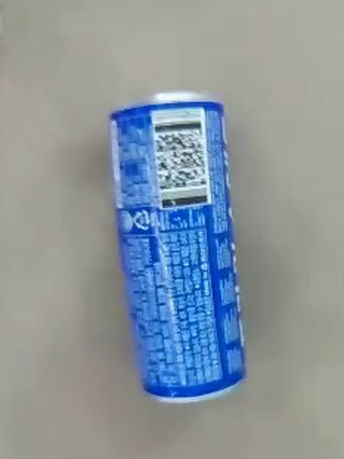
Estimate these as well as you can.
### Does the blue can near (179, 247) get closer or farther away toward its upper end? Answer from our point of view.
closer

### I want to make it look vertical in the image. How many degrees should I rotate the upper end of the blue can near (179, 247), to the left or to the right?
turn it to the right by 5°

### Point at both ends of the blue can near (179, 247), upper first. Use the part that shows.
(168, 93) and (197, 400)

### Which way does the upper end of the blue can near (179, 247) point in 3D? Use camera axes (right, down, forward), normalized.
x=-0.10, y=-0.99, z=-0.10

